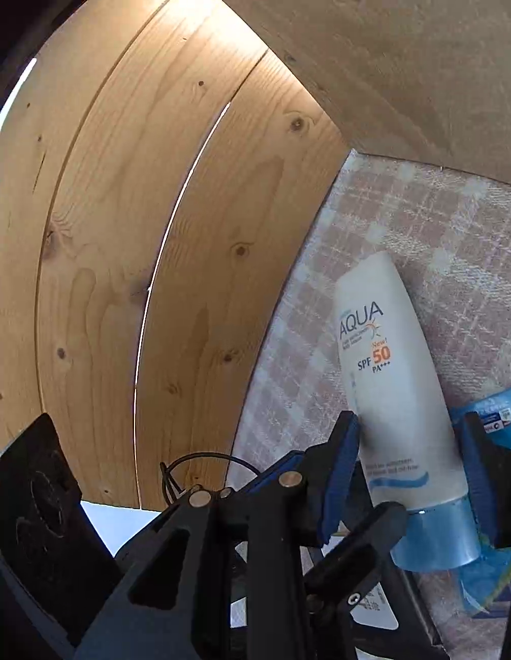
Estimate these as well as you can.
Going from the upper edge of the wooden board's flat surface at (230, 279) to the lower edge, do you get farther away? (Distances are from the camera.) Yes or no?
Yes.
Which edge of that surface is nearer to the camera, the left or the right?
Left.
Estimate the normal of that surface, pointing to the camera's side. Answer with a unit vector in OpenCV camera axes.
(0.24, 0.42, -0.87)
